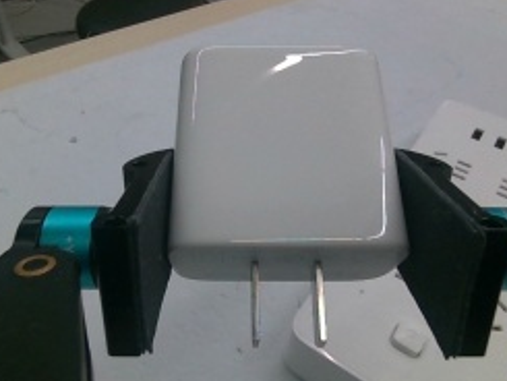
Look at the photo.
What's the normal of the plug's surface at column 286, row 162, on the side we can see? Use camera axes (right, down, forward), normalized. [0.01, -0.44, -0.90]
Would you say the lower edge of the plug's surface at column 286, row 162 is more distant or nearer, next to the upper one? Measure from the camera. Nearer.
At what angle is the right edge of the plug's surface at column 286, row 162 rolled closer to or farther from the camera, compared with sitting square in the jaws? 1 degree closer to the camera.
